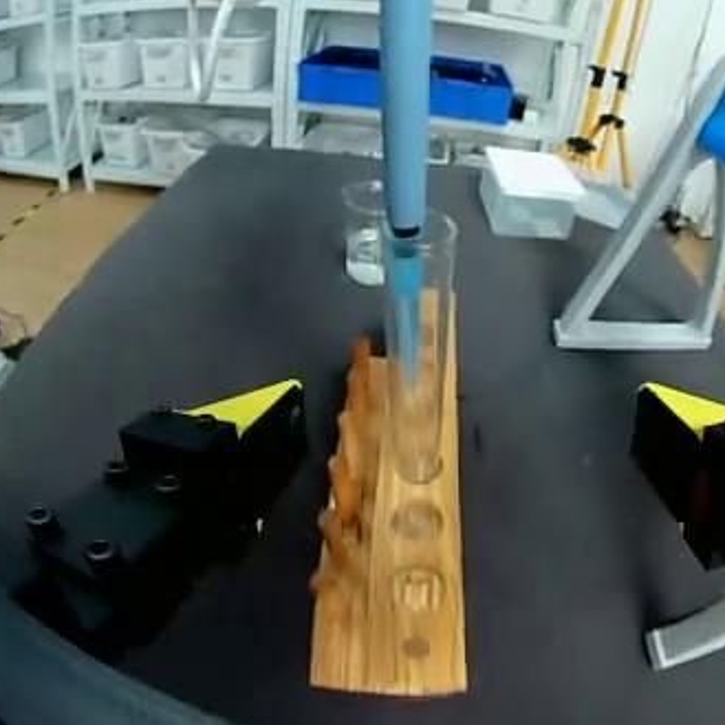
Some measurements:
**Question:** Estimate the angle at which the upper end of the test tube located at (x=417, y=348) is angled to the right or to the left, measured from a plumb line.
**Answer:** Left by 3°.

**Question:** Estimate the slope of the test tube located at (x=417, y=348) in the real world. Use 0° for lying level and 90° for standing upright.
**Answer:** 87°.

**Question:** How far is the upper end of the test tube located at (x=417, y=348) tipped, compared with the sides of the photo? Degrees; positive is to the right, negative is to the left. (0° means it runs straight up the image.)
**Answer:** 2

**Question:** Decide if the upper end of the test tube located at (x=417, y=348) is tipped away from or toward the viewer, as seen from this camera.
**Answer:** Toward.

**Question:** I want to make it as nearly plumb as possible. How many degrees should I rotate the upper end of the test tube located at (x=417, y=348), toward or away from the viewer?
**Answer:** Turn it away from the viewer by 1°.

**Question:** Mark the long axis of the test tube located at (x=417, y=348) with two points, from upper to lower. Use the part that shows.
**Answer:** (x=424, y=212) and (x=414, y=483)

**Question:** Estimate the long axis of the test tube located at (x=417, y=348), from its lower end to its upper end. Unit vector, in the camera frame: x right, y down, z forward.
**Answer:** (-0.05, -0.68, -0.73)

